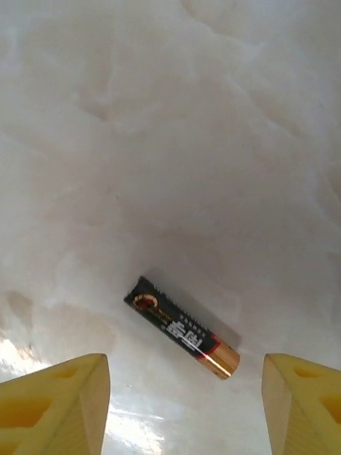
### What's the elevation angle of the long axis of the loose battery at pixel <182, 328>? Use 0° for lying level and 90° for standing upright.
1°

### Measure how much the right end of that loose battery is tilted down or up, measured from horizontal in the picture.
down by 38°

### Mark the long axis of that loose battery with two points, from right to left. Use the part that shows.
<236, 370> and <130, 289>

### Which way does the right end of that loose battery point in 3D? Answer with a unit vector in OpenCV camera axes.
(0.78, 0.63, 0.07)

